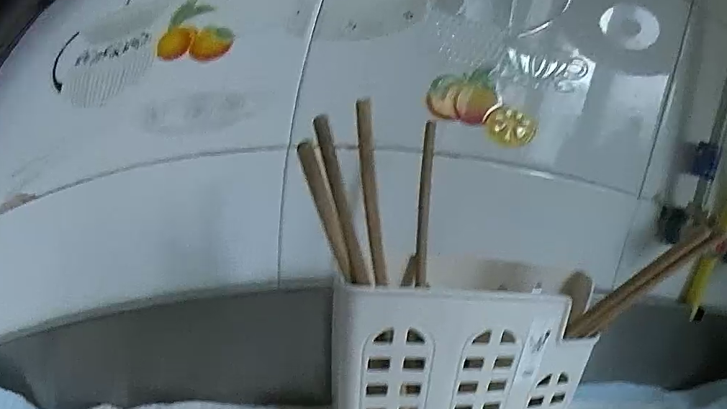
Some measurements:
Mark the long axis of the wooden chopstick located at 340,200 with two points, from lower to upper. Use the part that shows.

364,285 and 320,115

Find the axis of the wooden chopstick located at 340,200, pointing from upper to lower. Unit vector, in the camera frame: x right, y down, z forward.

[0.24, 0.90, 0.37]

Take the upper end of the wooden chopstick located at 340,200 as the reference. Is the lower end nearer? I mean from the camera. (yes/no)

no

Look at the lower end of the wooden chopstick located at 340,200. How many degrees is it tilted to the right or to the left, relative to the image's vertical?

15 degrees to the right

